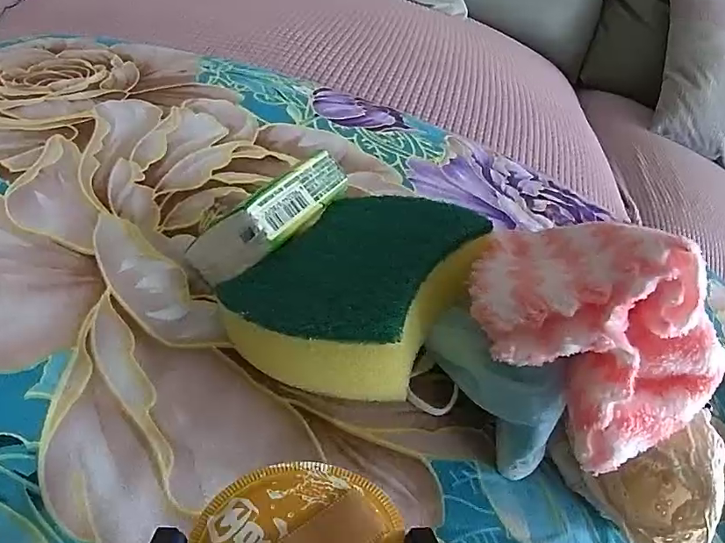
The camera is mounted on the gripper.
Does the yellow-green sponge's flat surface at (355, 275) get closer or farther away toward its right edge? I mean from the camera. closer
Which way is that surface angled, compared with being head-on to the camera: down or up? up
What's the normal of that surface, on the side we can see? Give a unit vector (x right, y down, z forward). (-0.12, -0.83, -0.55)
